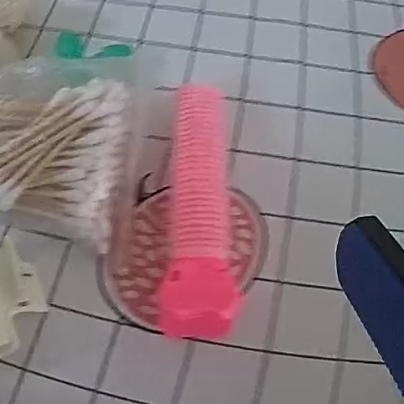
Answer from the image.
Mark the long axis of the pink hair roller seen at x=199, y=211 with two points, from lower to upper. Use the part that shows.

x=196, y=337 and x=198, y=83

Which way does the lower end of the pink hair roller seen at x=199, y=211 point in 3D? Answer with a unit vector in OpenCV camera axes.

(0.01, 0.87, -0.50)

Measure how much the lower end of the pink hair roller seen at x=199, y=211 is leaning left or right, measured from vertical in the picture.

0°

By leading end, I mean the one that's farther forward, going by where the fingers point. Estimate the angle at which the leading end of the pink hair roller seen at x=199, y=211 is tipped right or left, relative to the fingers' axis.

6° right

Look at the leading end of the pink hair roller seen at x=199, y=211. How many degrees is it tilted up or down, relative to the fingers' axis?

30° up

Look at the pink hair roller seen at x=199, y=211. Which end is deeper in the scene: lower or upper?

the upper end

